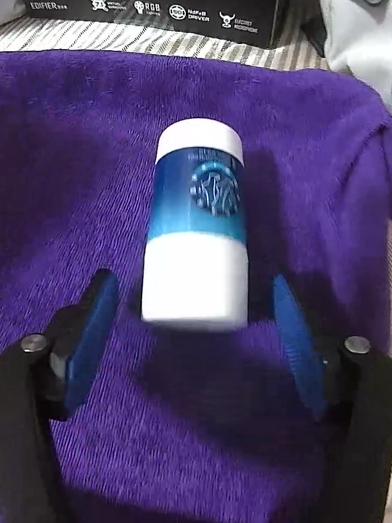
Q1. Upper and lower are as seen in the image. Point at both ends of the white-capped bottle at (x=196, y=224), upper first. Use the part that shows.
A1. (x=205, y=118) and (x=187, y=329)

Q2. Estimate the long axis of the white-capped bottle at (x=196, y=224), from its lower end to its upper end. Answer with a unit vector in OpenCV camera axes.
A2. (0.08, -0.95, 0.29)

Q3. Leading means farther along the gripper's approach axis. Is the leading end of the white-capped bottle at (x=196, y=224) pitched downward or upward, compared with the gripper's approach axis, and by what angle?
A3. upward by 46°

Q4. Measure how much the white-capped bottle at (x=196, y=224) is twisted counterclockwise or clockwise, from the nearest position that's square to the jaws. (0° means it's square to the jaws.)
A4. clockwise by 6°

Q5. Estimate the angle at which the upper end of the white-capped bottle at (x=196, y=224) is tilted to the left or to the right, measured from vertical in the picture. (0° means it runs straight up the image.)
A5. to the right by 5°

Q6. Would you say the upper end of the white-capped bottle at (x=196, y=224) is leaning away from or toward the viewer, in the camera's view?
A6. away from the viewer

